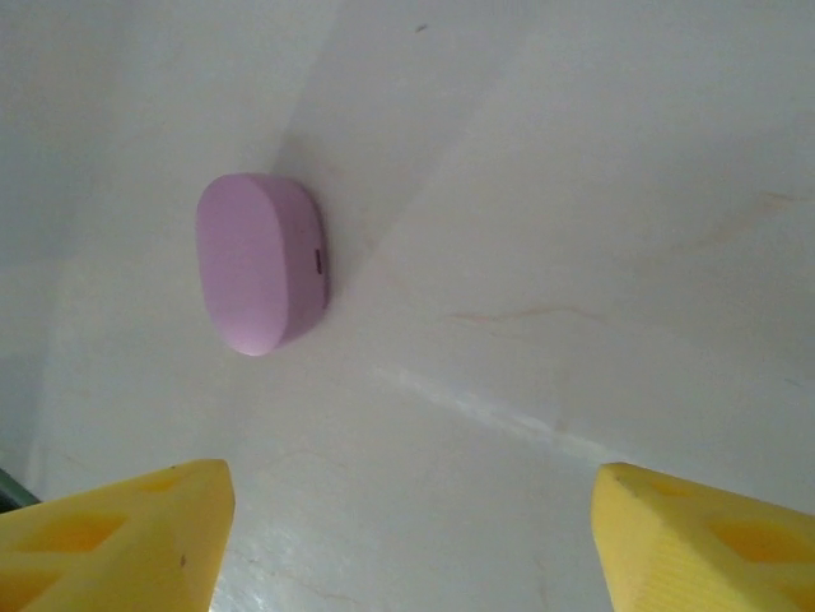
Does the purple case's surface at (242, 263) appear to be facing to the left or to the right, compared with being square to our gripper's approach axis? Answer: left
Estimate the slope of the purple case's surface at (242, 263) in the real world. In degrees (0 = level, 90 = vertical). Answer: 1 degree
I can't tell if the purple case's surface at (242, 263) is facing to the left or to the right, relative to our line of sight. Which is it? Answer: left
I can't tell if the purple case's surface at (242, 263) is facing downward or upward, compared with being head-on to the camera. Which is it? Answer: down
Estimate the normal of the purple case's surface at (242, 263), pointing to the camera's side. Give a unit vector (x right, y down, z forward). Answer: x=-0.48, y=0.22, z=-0.85
